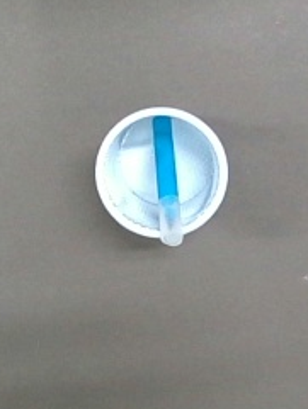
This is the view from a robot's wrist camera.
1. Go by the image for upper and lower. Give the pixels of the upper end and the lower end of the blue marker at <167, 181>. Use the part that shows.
<161, 115> and <172, 245>
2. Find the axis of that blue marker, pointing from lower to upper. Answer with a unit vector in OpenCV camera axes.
(-0.05, -0.76, 0.65)
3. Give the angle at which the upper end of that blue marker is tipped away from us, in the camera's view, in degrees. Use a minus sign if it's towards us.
43
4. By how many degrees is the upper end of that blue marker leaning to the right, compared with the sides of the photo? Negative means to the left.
-5
